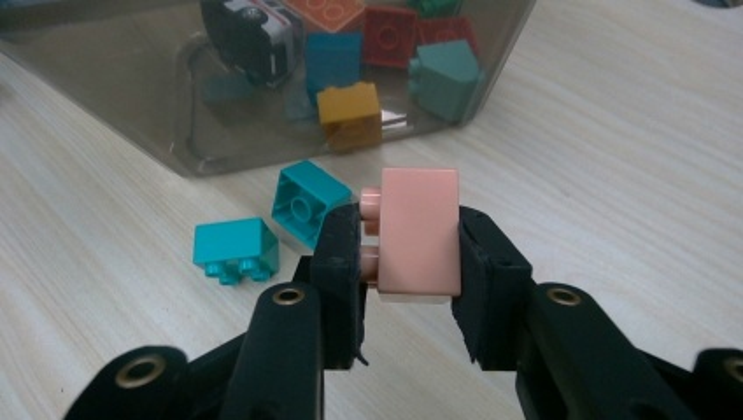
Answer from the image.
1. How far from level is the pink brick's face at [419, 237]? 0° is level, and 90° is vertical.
4°
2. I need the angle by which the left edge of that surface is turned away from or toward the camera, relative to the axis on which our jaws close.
4° away
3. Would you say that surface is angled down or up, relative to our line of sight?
up
